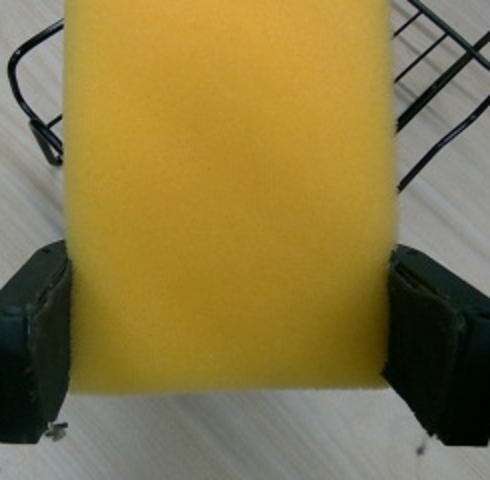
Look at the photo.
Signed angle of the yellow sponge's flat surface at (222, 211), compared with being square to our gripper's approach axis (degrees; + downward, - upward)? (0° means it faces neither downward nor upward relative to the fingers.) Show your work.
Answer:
Normal (right, down, forward): (0.11, 0.03, -0.99)
Fingers: (-0.13, -0.31, 0.94)
Result: -16
